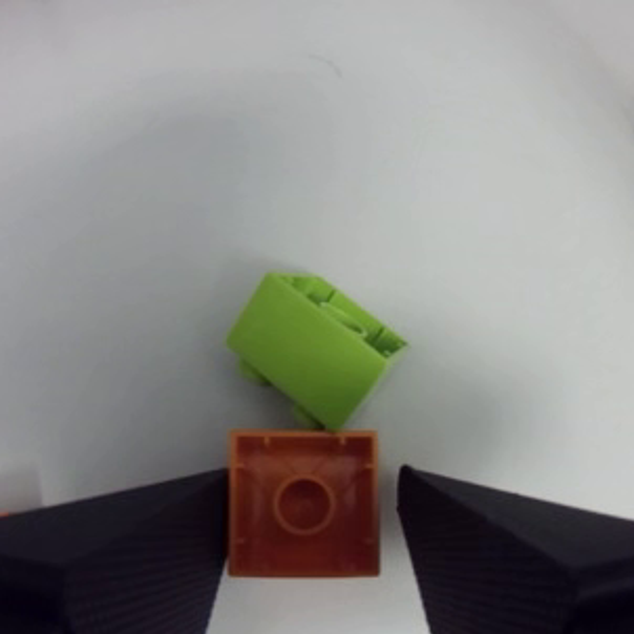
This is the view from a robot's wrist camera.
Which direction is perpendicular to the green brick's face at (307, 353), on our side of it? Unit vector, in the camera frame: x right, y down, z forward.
(-0.31, 0.06, -0.95)
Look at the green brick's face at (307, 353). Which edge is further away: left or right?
left
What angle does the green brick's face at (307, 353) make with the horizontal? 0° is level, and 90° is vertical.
33 deg
